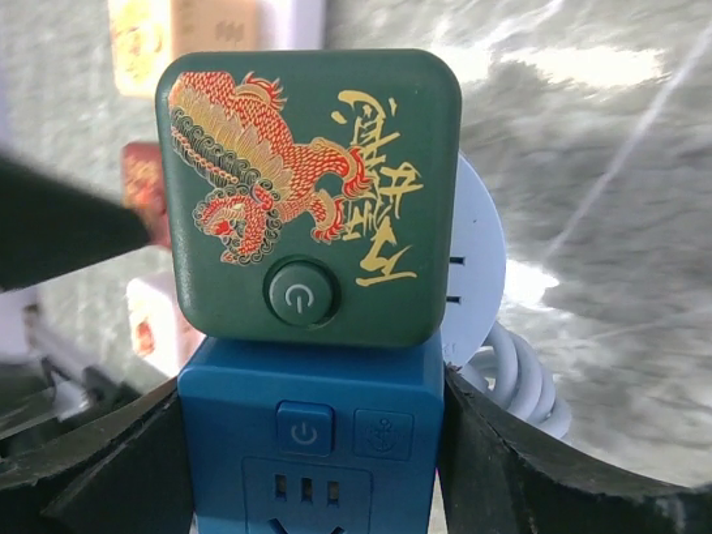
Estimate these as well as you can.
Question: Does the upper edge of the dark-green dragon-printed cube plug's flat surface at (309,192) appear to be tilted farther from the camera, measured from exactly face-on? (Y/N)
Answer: N

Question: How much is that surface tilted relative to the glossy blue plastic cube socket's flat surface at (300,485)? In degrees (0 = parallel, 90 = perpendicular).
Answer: 2°

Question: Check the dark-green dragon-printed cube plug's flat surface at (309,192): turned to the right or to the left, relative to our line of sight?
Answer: To the left

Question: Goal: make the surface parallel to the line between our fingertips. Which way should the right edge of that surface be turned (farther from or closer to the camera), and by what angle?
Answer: Turn it farther from the camera by 6°

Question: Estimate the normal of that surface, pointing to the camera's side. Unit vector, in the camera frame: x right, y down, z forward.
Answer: [-0.09, 0.29, -0.95]

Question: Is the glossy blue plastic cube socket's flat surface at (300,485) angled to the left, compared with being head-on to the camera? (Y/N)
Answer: Y

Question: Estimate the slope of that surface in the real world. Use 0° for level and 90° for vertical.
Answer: 31°

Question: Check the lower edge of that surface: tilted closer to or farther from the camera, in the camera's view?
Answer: Farther from the camera

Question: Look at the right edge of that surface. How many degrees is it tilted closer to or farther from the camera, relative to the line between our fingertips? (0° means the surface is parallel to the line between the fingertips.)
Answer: Closer to the camera by 9°

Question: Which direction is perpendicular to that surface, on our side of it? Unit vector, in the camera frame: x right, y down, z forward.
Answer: [-0.13, 0.29, -0.95]

